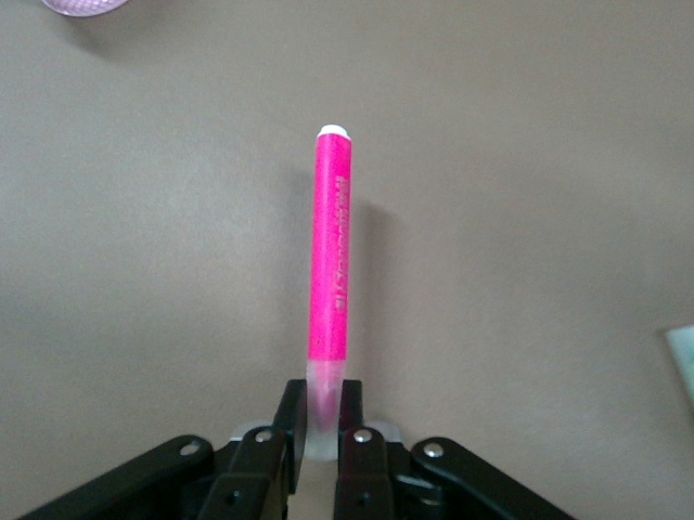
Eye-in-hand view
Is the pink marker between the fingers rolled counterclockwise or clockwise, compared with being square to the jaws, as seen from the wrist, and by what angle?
3° CW

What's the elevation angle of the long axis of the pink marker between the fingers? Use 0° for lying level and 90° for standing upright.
7°

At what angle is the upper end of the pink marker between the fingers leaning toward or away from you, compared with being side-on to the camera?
5° away

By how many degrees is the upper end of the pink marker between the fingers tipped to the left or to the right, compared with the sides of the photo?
2° right

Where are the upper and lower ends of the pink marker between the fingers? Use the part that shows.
column 336, row 125 and column 322, row 459

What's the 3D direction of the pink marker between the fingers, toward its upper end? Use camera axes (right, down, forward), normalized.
(0.04, -0.99, 0.15)

